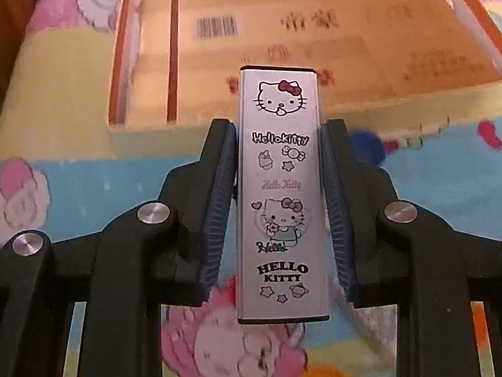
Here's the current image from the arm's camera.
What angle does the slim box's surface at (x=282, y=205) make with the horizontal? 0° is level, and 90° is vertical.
16 degrees

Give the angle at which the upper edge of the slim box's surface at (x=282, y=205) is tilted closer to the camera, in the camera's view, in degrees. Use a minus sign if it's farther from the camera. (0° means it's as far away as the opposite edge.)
-7

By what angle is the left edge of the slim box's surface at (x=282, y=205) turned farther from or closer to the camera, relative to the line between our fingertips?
Closer to the camera by 7 degrees

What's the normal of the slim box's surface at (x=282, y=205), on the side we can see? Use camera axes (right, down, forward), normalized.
x=0.07, y=-0.16, z=-0.98

